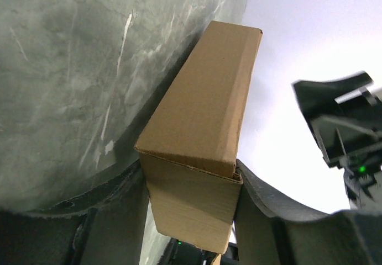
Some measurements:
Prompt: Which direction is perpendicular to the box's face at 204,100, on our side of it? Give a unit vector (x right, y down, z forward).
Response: (0.01, -0.69, -0.72)

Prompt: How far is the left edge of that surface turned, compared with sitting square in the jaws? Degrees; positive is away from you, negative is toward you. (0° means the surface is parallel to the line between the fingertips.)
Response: -2

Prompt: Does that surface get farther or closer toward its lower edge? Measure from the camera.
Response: closer

